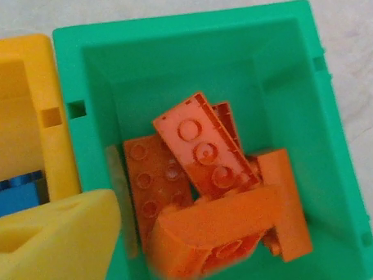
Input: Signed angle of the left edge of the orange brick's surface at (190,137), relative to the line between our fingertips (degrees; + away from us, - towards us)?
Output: -16
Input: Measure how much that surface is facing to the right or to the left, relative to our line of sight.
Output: 5° right
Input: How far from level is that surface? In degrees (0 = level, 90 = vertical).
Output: 0°
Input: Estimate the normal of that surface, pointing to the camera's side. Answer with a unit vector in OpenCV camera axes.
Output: x=0.08, y=0.01, z=-1.00
